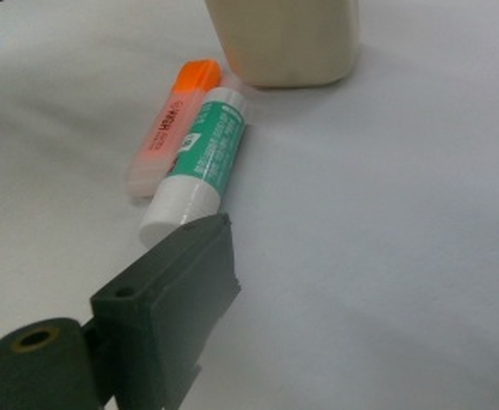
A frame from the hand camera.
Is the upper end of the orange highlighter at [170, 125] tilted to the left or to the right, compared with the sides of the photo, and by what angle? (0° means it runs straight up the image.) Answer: 27° to the right.
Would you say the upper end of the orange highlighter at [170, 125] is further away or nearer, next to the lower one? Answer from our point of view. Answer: Further away.
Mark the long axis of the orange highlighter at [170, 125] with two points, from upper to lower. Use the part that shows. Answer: [206, 55] and [135, 197]
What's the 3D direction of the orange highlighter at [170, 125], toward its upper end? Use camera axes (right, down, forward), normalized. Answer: [0.15, -0.74, 0.66]
